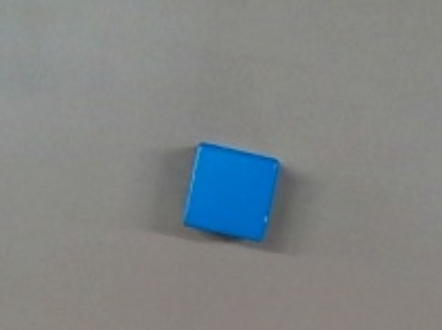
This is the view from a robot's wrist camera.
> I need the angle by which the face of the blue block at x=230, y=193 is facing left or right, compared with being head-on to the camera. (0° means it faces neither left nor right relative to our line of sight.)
left by 3°
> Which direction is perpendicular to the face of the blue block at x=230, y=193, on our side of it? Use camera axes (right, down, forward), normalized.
[-0.06, -0.02, -1.00]
